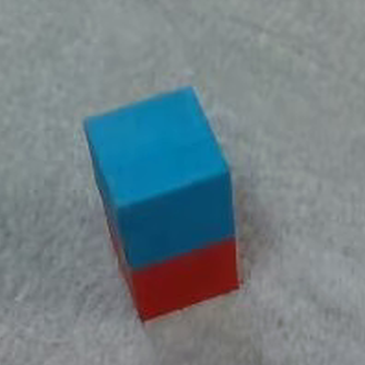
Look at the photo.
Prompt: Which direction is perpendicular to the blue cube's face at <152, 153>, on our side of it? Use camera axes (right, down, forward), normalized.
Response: (-0.06, -0.57, -0.82)

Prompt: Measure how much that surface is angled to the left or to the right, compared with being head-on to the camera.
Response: Left by 6 degrees

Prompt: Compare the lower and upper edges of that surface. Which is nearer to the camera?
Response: Lower

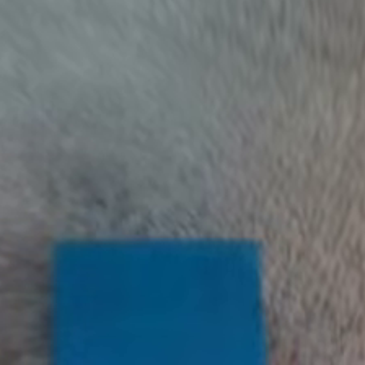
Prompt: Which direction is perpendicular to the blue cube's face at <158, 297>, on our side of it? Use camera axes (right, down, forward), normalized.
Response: (0.12, -0.16, -0.98)

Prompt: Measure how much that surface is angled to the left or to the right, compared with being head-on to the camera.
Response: Right by 6 degrees

